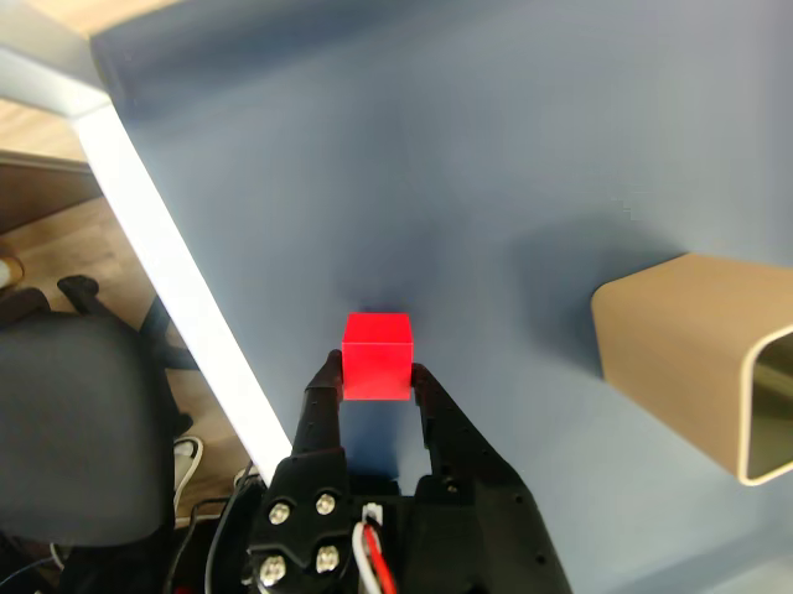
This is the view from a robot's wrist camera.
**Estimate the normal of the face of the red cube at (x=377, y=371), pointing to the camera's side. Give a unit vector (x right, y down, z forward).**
x=0.03, y=0.29, z=-0.96

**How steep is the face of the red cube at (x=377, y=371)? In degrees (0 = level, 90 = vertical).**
8°.

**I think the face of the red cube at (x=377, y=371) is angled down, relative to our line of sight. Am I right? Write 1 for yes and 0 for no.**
1

